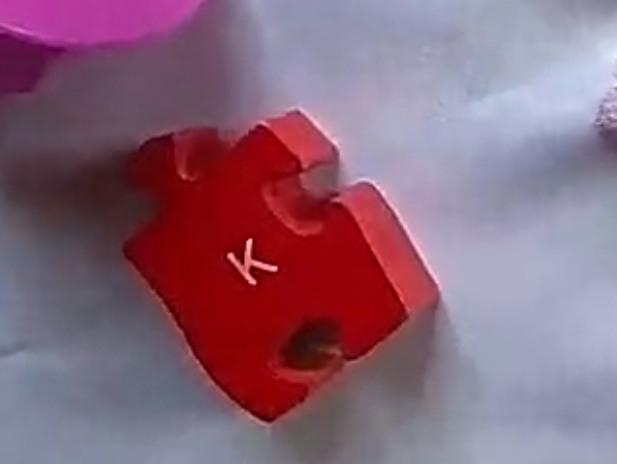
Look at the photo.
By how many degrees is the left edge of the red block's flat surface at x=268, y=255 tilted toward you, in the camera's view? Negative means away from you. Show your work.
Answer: Normal (right, down, forward): [-0.32, 0.18, -0.93]
Result: -21
